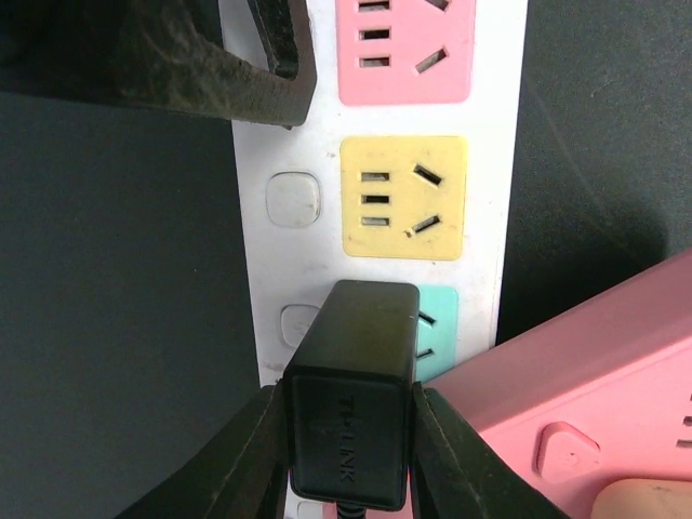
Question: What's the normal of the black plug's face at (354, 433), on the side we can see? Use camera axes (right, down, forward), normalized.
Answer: x=-0.19, y=0.32, z=-0.93

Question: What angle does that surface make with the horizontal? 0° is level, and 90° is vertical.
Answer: 1°

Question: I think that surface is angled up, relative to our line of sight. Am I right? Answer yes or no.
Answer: No

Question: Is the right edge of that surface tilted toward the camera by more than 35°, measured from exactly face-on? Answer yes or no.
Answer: No

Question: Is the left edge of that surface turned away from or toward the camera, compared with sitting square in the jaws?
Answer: Away

